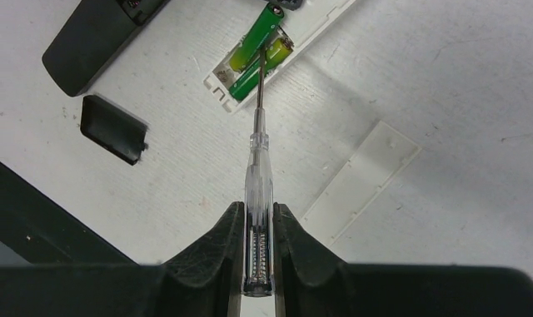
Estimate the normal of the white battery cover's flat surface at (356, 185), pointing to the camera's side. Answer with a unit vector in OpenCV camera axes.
(-0.34, 0.39, -0.85)

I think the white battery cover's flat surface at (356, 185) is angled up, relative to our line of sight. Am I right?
Nope

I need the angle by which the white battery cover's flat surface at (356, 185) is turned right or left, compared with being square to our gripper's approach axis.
22° left

